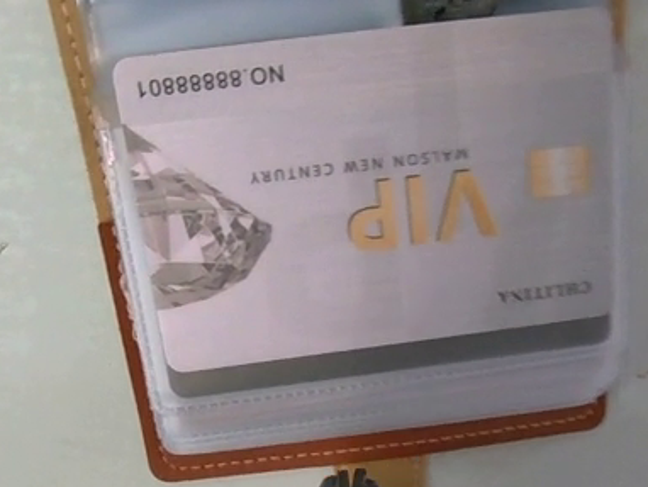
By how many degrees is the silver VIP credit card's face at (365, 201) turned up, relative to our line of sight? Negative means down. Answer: 0
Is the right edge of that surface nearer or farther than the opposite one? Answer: farther
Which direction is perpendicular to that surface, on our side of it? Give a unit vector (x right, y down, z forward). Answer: (0.09, 0.06, -0.99)
